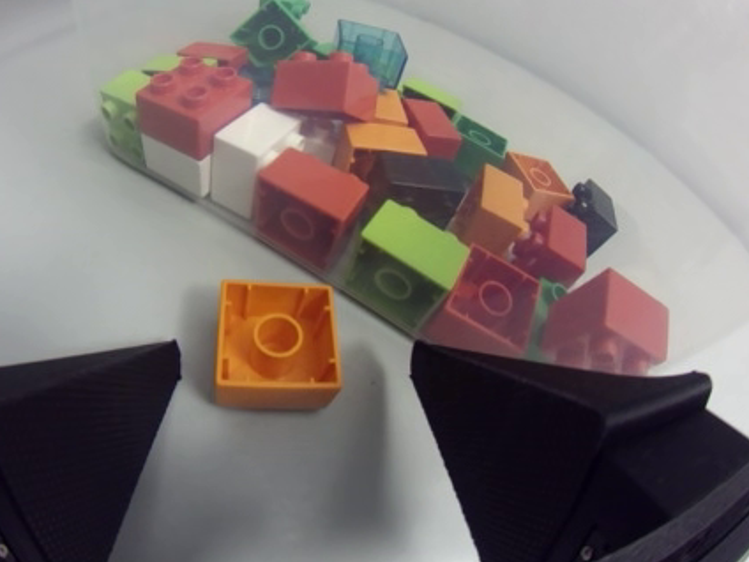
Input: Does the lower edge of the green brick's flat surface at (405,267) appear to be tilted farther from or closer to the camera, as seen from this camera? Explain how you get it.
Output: Normal (right, down, forward): (-0.47, 0.66, -0.59)
Result: Farther
